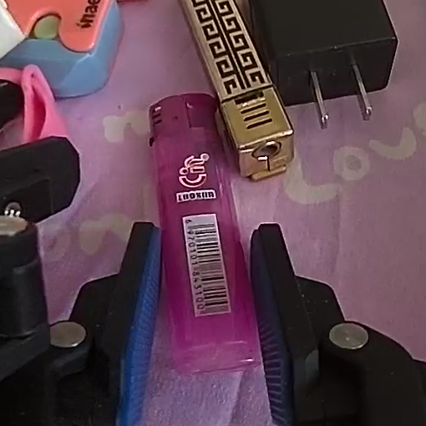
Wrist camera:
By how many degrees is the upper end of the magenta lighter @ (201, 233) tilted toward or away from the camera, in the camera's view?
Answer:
away from the camera by 30 deg
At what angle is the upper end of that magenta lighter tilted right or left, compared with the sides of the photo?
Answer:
left by 9 deg
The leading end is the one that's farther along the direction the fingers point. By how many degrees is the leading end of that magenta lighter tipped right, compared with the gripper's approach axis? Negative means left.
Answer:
-9
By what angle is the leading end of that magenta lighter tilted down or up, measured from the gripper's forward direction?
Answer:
up by 33 deg
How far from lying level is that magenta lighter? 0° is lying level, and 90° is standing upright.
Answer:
6 deg
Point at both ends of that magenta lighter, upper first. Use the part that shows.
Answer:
(179, 94) and (223, 371)
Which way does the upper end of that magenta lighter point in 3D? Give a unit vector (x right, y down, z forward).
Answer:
x=-0.15, y=-0.85, z=0.50
